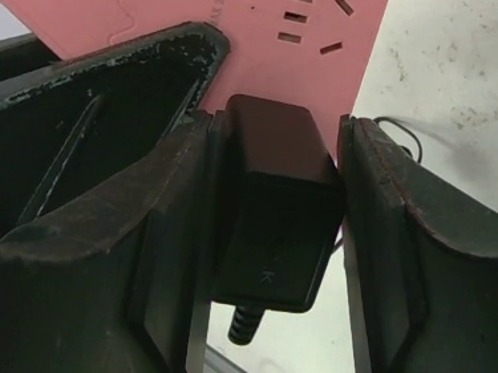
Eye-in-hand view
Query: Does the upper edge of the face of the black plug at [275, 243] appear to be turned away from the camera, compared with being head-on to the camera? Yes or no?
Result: no
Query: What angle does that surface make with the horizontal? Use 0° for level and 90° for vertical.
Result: 66 deg
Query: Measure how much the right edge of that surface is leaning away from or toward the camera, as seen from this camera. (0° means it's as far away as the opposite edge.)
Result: away from the camera by 9 deg
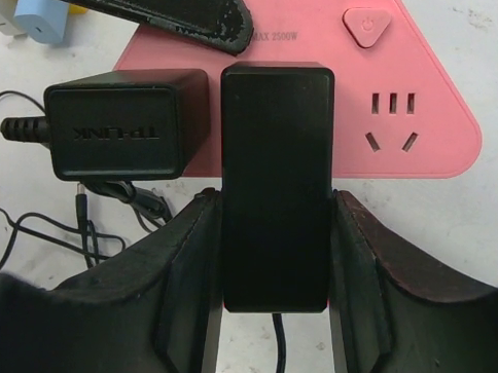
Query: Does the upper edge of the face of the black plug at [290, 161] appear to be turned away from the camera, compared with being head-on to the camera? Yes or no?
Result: no
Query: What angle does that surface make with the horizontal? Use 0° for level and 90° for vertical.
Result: 35 deg
